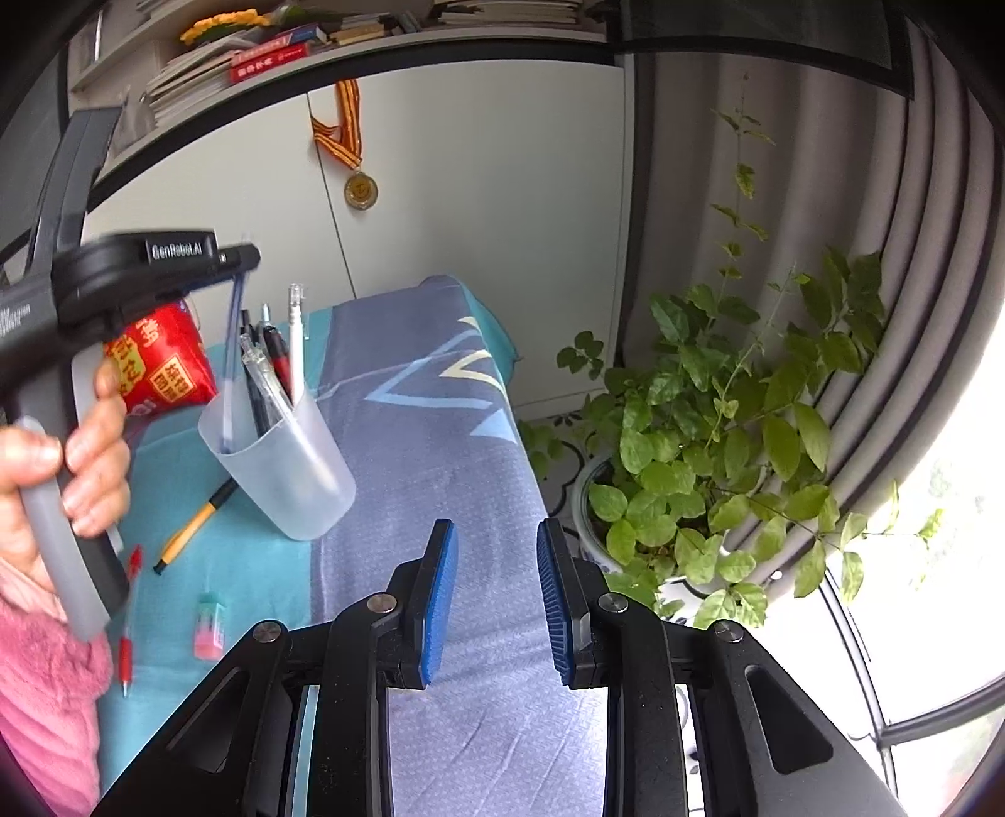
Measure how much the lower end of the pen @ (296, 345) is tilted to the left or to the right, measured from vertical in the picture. To the right by 1°.
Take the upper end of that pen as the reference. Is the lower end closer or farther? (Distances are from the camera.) Farther.
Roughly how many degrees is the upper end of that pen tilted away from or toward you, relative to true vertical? Away from me by 1°.
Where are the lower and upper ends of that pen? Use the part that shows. (299, 407) and (296, 284)
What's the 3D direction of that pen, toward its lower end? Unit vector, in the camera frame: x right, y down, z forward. [-0.21, 0.84, 0.50]
